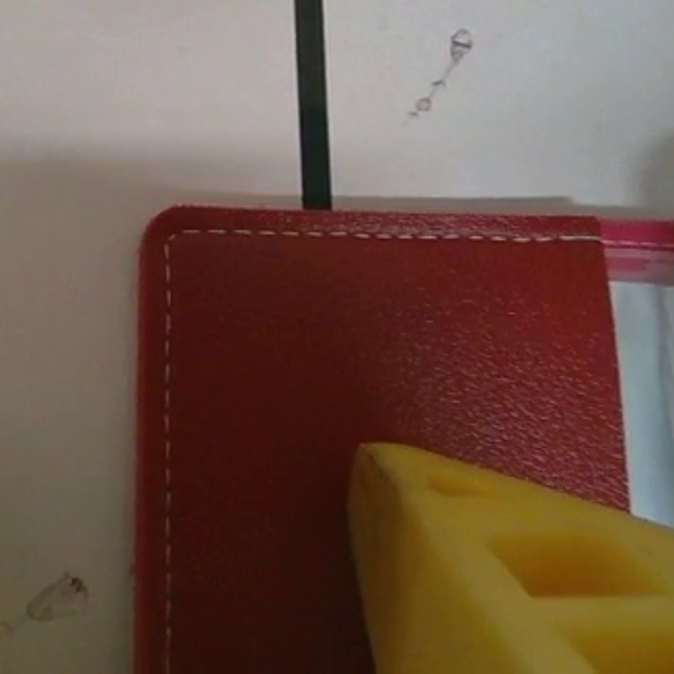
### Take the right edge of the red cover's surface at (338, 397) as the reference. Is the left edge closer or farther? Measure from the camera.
Closer

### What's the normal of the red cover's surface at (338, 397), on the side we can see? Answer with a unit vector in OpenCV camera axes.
(0.25, 0.03, -0.97)

